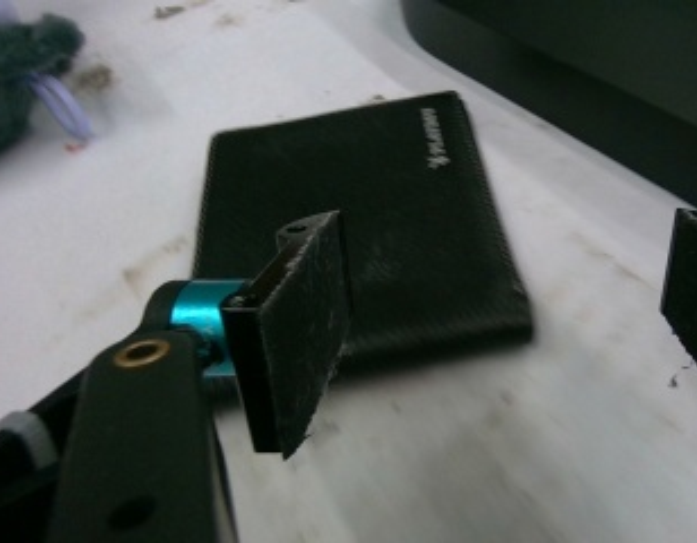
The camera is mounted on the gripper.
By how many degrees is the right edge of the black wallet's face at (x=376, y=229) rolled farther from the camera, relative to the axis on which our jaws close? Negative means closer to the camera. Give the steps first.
Normal (right, down, forward): [-0.31, -0.57, -0.76]
Line between the fingertips: [0.97, 0.01, -0.23]
Result: -7

